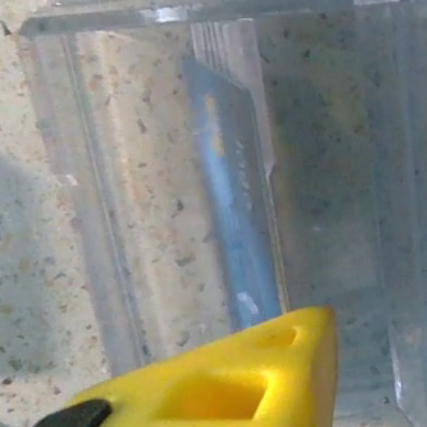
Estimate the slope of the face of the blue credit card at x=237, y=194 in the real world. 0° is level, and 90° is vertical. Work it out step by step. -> Normal (right, down, forward): x=-0.19, y=0.41, z=-0.89
Up: x=-0.19, y=0.41, z=-0.89
Result: 0°
